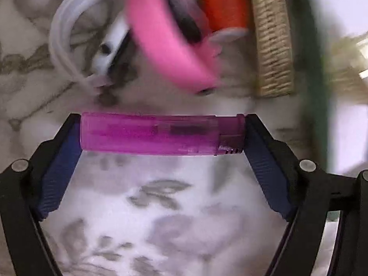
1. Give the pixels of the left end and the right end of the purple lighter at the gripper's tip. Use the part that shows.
[79, 130] and [244, 136]
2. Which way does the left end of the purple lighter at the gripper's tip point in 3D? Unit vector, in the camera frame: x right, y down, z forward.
x=-0.99, y=-0.02, z=-0.13
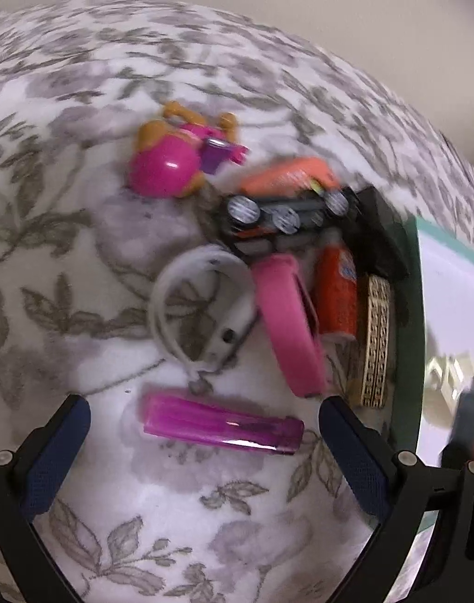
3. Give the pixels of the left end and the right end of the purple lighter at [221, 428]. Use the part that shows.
[142, 408] and [301, 442]
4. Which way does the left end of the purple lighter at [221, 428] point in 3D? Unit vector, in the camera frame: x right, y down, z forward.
x=-0.92, y=-0.31, z=-0.23
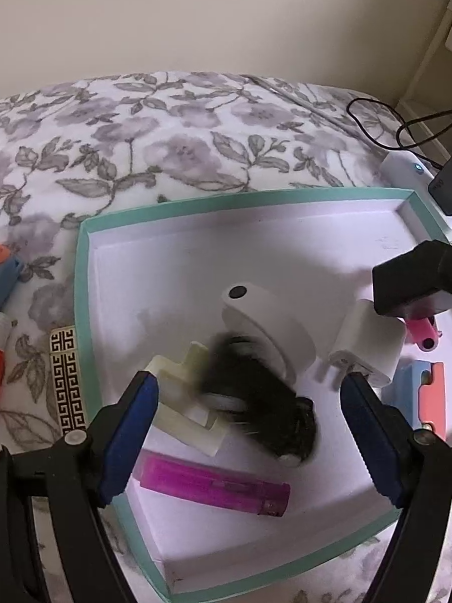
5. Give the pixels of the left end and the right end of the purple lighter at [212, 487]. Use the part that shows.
[137, 465] and [288, 501]
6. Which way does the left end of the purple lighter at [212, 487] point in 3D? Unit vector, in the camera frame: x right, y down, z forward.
x=-0.96, y=-0.27, z=0.03
